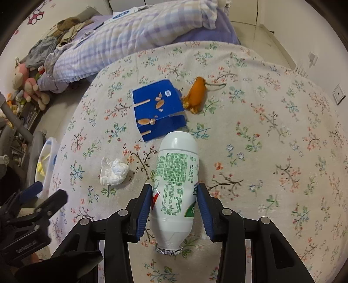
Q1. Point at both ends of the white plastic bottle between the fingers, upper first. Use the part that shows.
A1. x=181, y=131 and x=167, y=254

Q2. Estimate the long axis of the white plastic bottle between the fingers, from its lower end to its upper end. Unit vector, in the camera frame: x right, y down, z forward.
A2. (0.11, -0.90, 0.43)

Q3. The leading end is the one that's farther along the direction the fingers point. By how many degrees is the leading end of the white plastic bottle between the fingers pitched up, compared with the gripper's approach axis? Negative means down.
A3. 55

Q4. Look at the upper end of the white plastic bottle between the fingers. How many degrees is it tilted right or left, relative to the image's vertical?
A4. Right by 6 degrees

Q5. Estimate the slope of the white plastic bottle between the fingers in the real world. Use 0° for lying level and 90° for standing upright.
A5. 1 degree

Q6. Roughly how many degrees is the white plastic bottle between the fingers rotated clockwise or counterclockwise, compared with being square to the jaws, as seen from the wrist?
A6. Clockwise by 7 degrees

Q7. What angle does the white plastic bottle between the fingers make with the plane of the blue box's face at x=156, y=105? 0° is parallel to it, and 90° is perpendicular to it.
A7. 2 degrees

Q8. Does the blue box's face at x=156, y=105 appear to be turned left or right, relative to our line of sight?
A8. Left

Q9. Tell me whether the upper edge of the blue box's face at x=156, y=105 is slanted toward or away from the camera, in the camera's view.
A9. Away

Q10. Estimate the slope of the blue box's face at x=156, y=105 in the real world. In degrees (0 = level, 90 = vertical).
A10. 2 degrees

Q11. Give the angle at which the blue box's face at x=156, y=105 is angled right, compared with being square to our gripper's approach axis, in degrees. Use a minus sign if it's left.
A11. -11

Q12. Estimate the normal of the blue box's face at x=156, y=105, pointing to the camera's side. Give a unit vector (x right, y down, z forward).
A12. (-0.16, -0.47, -0.87)

